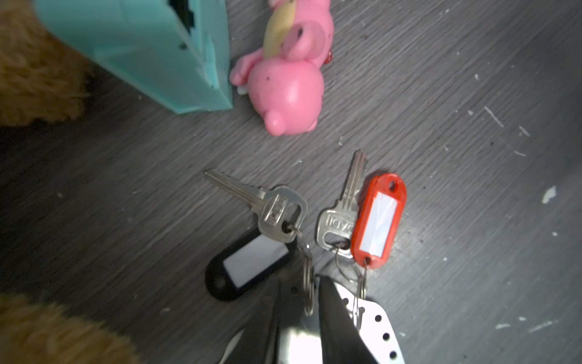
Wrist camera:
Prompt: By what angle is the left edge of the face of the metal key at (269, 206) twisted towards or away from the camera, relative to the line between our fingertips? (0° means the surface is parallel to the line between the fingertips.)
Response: Towards by 7 deg.

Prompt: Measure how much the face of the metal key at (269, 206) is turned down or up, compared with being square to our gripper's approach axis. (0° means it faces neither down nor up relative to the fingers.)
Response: Up by 37 deg.

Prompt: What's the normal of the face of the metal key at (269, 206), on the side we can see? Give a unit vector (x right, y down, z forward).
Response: x=0.09, y=-0.14, z=-0.99

